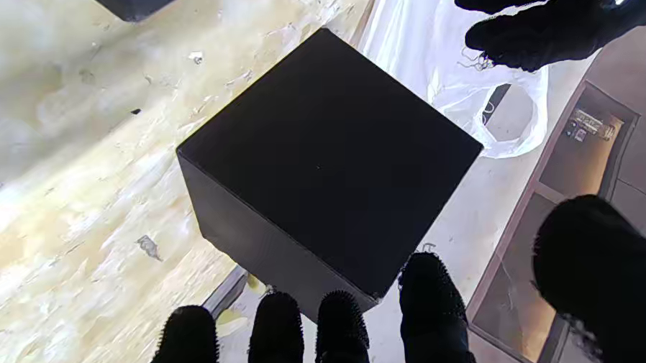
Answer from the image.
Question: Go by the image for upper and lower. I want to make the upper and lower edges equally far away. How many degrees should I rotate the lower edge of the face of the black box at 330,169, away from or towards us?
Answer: turn it away from us by 30°

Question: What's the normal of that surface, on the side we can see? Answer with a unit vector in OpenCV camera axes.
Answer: [0.14, -0.47, -0.87]

